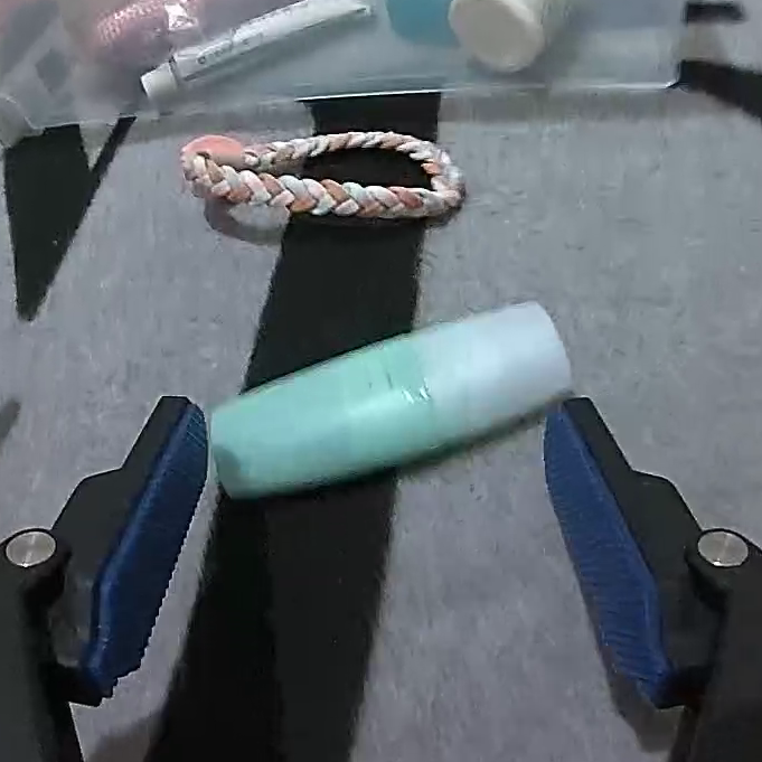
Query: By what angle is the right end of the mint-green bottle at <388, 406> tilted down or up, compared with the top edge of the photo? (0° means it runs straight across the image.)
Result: 18 deg up
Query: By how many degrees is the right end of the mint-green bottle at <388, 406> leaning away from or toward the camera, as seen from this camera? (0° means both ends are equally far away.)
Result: 3 deg toward the camera
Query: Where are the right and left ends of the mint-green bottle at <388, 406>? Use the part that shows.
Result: <562, 343> and <211, 460>
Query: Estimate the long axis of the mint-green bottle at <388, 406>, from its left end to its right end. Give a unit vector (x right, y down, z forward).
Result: (0.95, -0.32, -0.05)
